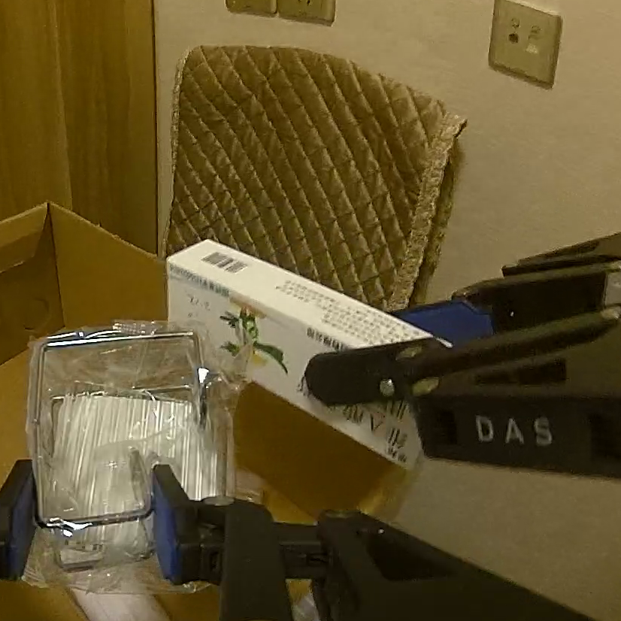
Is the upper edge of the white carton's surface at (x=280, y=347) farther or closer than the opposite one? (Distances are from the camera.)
Closer.
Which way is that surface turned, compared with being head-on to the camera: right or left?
Left.
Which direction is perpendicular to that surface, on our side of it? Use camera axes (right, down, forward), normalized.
(-0.54, 0.36, -0.76)
